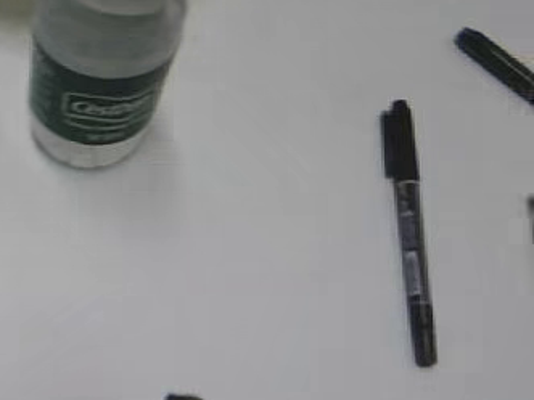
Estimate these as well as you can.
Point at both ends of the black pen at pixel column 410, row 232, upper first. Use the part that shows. column 394, row 101 and column 427, row 365
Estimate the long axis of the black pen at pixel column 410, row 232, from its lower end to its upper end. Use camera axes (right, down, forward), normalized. (-0.04, -0.88, 0.47)
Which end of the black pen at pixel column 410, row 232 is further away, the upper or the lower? The upper end.
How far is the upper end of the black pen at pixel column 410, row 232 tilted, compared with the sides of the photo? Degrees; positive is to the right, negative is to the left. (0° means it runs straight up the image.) -7
